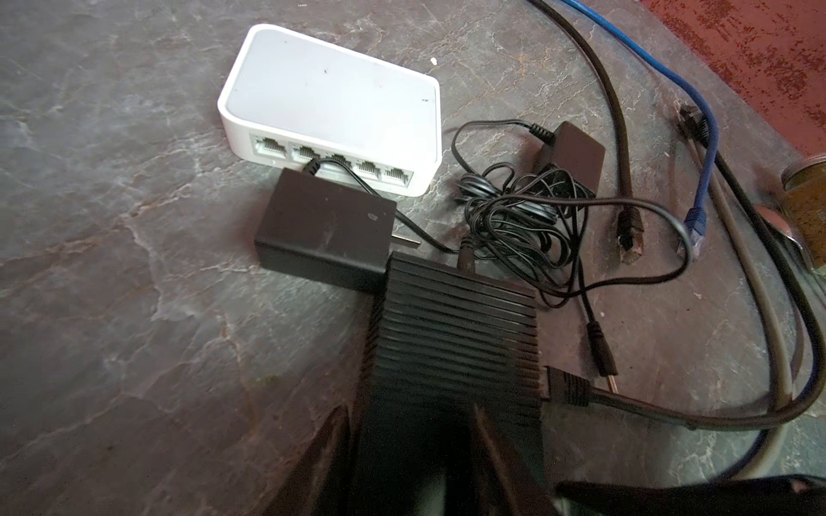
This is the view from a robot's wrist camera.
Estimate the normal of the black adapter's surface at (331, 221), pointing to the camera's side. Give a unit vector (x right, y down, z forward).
x=0.28, y=-0.40, z=-0.87
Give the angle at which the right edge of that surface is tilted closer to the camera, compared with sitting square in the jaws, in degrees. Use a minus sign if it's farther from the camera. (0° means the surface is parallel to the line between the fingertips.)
-15
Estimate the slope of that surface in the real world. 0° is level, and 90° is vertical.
2°
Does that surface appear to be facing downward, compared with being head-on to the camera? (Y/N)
N
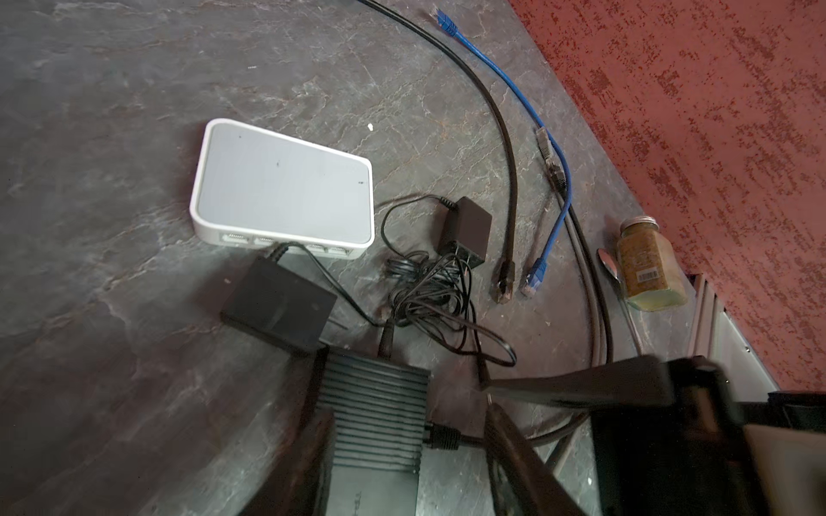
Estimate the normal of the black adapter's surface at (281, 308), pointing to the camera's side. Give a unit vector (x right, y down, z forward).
x=0.48, y=-0.35, z=-0.80
